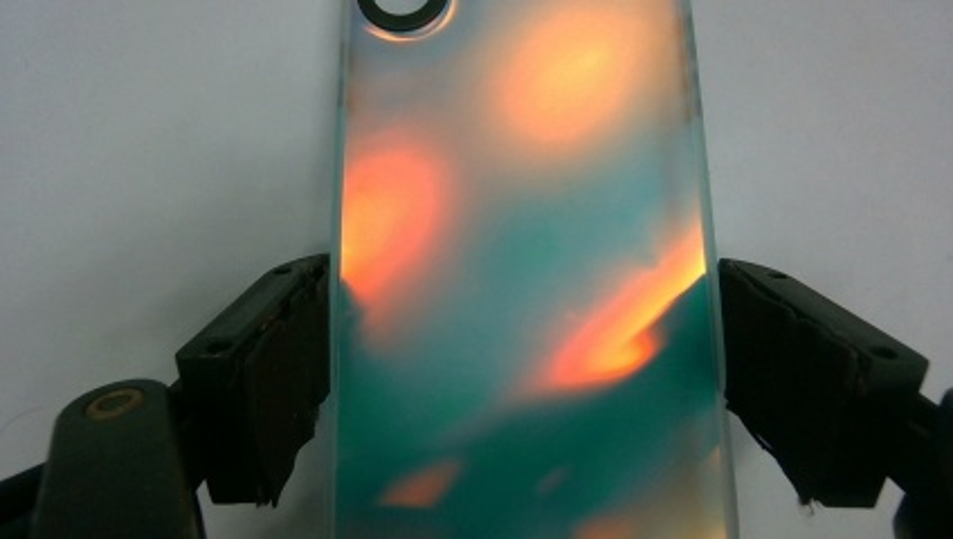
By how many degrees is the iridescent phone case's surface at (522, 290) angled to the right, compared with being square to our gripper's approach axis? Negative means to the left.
-1
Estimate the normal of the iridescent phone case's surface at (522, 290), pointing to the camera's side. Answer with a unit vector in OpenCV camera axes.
x=-0.01, y=-0.14, z=-0.99
